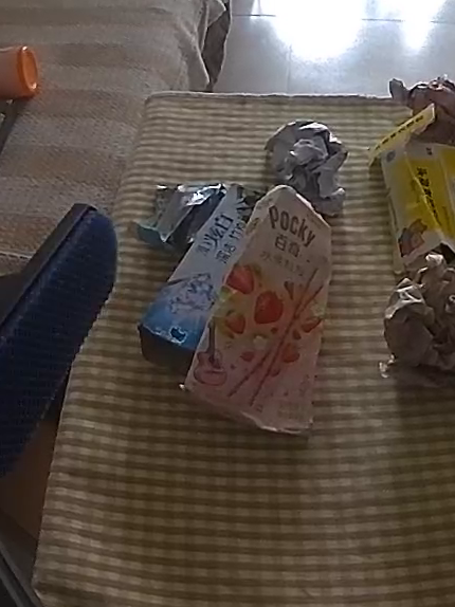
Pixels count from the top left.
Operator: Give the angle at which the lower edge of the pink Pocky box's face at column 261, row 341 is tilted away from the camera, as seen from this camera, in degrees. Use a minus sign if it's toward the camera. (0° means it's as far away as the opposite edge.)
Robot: -8
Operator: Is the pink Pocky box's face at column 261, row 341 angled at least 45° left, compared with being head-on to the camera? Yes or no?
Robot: No
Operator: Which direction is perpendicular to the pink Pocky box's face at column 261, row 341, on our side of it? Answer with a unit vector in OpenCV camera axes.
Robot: x=0.47, y=-0.17, z=-0.87
